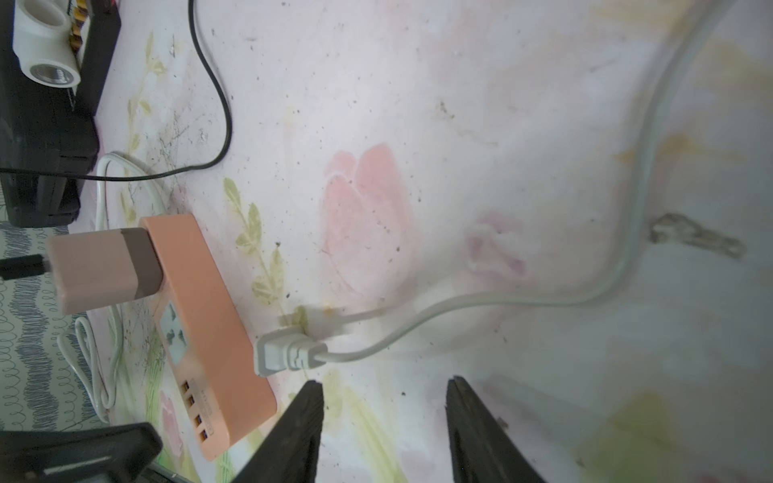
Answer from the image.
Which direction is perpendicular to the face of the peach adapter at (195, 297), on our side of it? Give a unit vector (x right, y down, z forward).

[0.59, -0.58, -0.56]

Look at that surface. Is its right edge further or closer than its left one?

further

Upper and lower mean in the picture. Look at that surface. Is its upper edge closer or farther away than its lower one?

farther away

